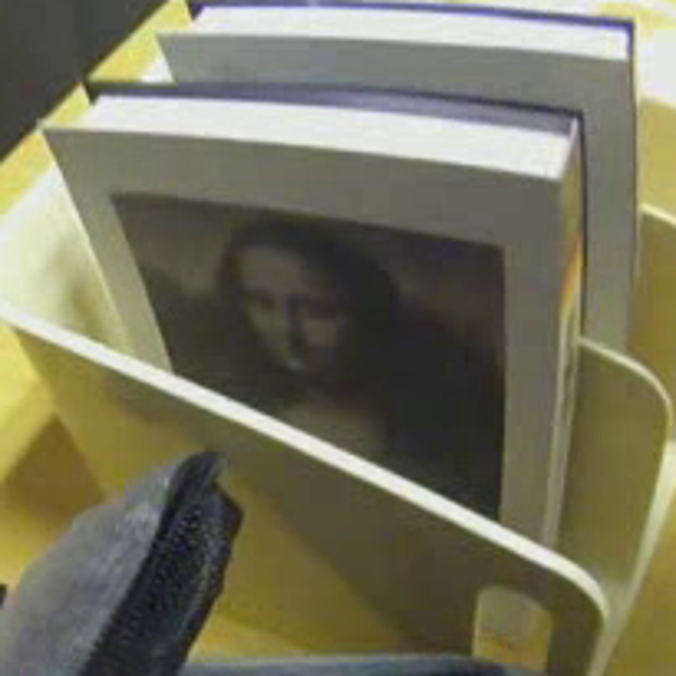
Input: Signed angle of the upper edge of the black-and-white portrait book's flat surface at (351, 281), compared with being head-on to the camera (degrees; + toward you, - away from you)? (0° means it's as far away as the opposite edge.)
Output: 40
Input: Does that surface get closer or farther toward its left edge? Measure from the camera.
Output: Farther.
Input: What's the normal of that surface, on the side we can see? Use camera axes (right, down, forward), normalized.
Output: [-0.41, 0.63, -0.66]
